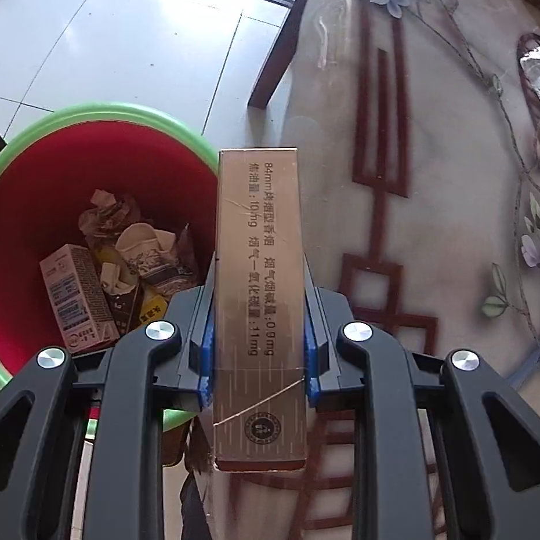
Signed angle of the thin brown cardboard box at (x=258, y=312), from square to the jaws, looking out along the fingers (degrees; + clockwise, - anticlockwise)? -1
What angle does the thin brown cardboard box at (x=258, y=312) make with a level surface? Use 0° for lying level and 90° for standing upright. 2 deg
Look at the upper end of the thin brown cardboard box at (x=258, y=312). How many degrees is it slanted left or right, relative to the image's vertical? left by 1 deg
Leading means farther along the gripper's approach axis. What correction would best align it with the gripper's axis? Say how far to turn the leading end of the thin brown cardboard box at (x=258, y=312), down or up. turn it down by 55 deg
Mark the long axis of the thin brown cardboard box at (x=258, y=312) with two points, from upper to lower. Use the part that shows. (x=256, y=149) and (x=260, y=471)
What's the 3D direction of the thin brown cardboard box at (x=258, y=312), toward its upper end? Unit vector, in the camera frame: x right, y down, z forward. x=-0.02, y=-1.00, z=0.08
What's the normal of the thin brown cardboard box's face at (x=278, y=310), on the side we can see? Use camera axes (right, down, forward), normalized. x=0.09, y=-0.09, z=-0.99
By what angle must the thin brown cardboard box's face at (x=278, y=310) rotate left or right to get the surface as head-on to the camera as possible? turn it left by 7 deg
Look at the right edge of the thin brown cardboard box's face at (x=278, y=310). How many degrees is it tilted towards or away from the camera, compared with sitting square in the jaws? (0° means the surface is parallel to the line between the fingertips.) away by 3 deg
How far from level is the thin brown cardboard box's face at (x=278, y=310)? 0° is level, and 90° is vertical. 11 deg
